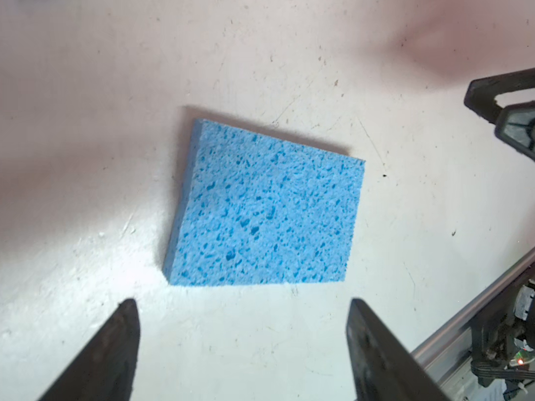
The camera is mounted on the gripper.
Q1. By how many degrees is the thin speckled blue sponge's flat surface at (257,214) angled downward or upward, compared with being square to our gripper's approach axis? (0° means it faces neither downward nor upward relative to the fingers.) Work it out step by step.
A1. Normal (right, down, forward): x=0.56, y=0.22, z=-0.80
Fingers: x=-0.07, y=-0.61, z=0.79
Result: 23 degrees up

